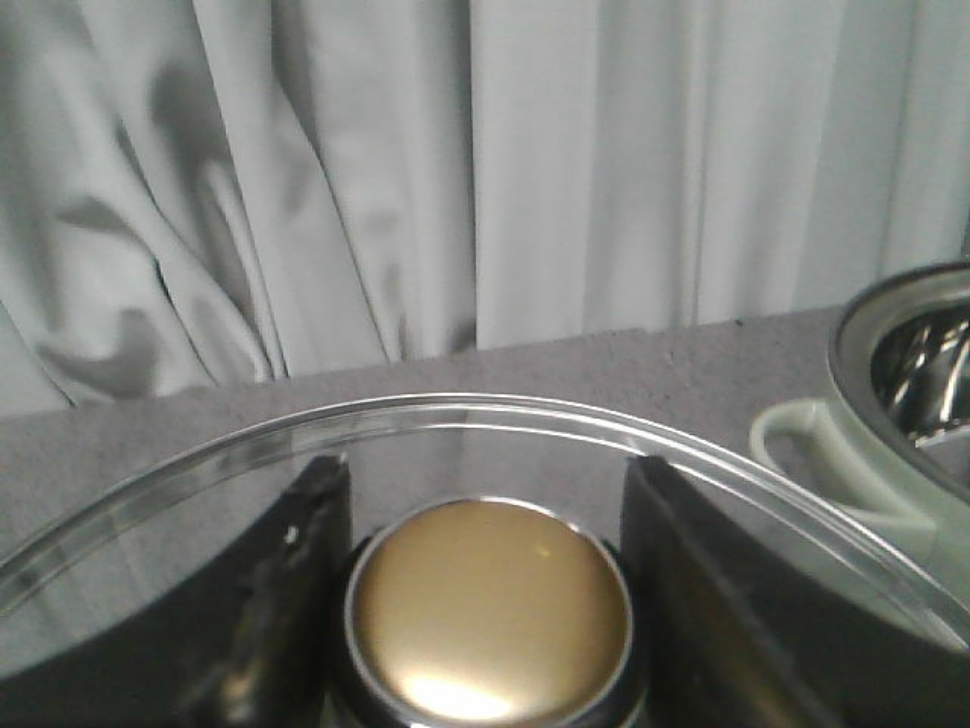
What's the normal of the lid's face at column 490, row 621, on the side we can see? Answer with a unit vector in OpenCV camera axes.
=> [0.02, -0.80, -0.60]
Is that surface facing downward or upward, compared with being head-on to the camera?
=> up
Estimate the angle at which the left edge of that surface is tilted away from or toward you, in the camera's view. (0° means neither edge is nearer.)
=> 2° toward
